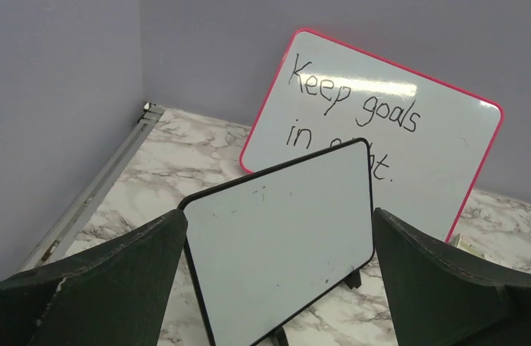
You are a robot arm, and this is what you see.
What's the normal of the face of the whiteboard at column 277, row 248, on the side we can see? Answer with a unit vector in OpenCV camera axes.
[0.57, 0.14, -0.81]

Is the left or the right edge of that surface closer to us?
the left edge

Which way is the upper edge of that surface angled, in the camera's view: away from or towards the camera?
towards the camera

